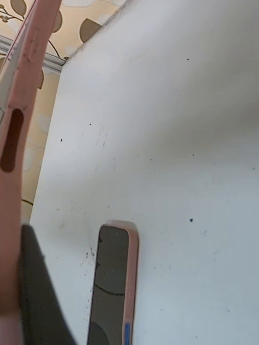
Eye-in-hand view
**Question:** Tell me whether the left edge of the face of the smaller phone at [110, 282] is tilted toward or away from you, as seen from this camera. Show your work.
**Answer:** Normal (right, down, forward): [-0.81, -0.23, -0.54]
Result: away

